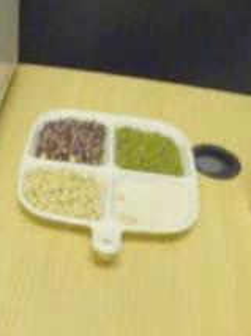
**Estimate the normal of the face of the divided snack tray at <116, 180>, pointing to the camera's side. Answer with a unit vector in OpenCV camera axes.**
x=0.18, y=-0.76, z=-0.62

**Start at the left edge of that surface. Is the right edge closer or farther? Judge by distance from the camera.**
Farther

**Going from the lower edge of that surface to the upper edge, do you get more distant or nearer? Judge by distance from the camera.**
More distant

